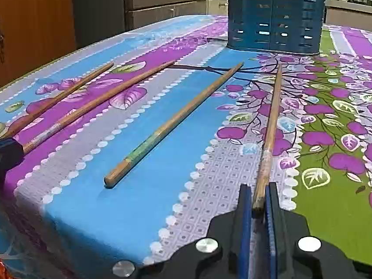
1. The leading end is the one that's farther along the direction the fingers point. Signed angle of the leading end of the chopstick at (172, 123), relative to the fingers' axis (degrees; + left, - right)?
-17
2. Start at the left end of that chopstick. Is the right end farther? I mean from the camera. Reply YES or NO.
YES
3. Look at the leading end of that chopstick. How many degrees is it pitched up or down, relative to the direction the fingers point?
up by 15°
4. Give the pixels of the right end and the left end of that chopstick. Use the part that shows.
(242, 63) and (105, 186)
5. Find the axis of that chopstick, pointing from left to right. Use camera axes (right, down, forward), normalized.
(0.49, -0.51, 0.71)
